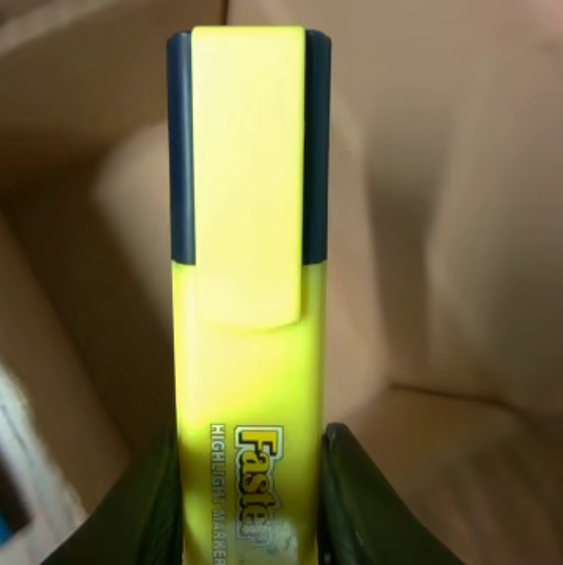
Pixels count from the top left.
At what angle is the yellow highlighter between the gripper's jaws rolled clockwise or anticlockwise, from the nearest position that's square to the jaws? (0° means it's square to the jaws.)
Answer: 1° anticlockwise
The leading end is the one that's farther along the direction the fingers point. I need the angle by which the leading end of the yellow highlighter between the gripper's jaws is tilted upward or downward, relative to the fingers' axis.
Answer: 75° upward
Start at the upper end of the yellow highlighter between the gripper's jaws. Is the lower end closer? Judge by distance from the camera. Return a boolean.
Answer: False
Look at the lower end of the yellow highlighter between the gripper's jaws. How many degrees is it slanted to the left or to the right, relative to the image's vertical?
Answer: 1° to the right
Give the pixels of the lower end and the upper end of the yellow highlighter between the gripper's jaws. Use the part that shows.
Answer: x=249, y=564 and x=238, y=26
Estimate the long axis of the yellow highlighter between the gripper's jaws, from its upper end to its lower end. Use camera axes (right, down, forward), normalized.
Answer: [0.01, 0.99, 0.17]
